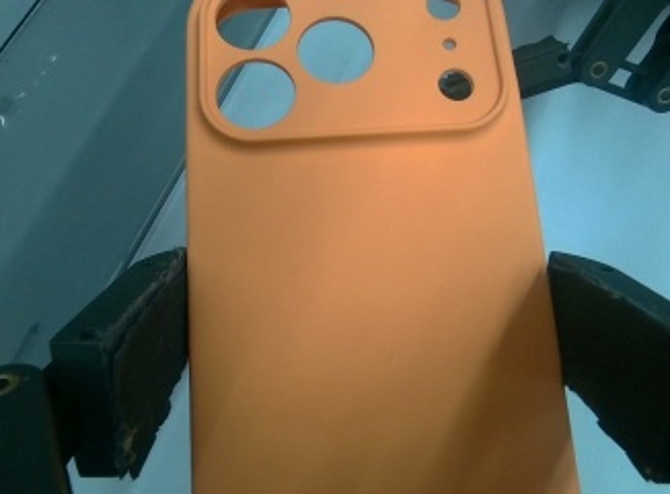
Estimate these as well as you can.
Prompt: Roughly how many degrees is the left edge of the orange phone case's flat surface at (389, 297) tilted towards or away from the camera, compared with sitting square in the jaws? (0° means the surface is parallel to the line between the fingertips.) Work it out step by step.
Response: Normal (right, down, forward): (0.03, -0.16, -0.99)
Line between the fingertips: (1.00, 0.00, 0.01)
Result: towards by 1°

